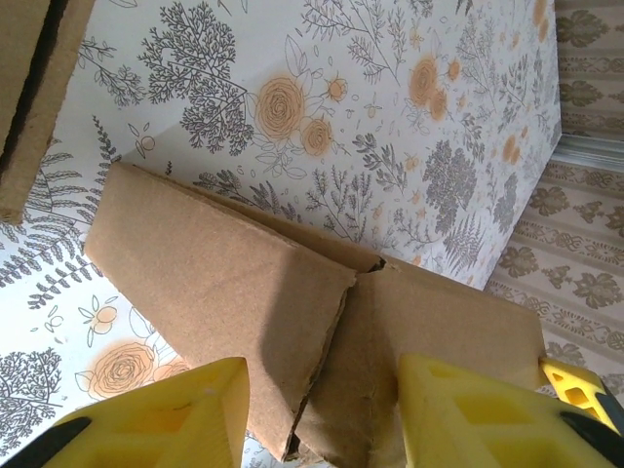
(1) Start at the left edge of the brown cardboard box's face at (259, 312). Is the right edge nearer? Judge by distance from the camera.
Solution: yes
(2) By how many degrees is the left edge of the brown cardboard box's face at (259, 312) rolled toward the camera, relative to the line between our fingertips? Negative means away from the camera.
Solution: -38
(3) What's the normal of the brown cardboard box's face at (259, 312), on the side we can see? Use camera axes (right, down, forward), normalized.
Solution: x=-0.63, y=-0.11, z=-0.77
